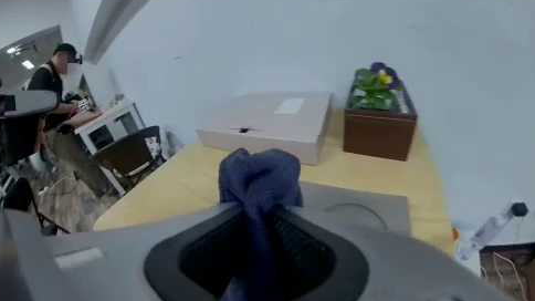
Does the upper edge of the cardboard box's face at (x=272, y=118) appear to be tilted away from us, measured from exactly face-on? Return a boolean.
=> true
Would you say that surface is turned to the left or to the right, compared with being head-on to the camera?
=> to the left
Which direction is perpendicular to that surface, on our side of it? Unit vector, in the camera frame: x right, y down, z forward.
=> x=-0.21, y=-0.76, z=-0.61
